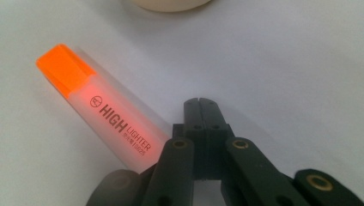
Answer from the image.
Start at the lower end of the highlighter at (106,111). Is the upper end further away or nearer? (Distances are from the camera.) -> Further away.
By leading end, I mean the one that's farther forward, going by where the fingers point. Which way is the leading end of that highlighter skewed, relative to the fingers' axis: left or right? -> Left.
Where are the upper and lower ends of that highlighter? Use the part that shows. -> (49,50) and (155,163)
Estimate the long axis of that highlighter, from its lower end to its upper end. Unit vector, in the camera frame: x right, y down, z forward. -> [-0.72, -0.62, 0.30]
